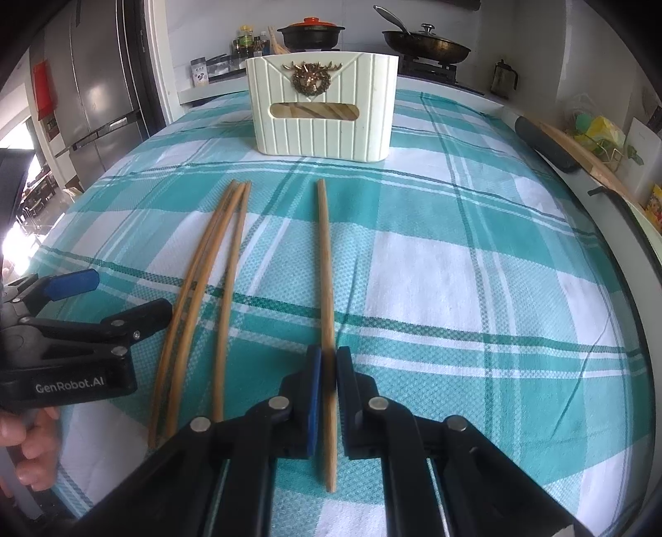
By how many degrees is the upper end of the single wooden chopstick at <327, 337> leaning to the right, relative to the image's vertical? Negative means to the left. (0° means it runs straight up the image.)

-2

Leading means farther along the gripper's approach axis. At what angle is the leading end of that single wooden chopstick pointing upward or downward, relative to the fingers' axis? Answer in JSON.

{"direction": "up", "degrees": 39}

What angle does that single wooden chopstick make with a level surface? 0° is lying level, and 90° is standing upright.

1°

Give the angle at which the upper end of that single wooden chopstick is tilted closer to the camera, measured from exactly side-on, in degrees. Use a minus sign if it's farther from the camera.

-38

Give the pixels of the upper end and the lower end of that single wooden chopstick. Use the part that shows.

<322, 179> and <332, 492>

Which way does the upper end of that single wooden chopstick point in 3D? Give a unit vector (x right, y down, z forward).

[-0.04, -0.76, 0.64]

